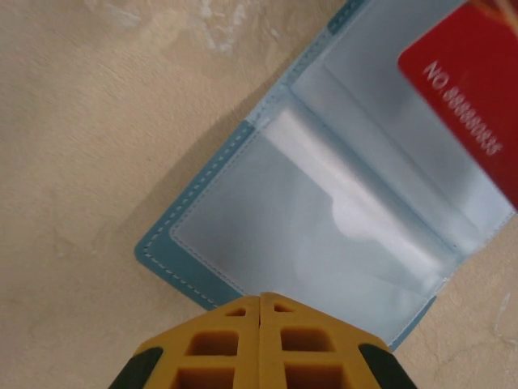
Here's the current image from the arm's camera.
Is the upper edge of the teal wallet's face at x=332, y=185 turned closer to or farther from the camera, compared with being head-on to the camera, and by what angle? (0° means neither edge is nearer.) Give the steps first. Normal (right, down, forward): (0.07, 0.15, -0.99)
Result: 7° closer to the camera.
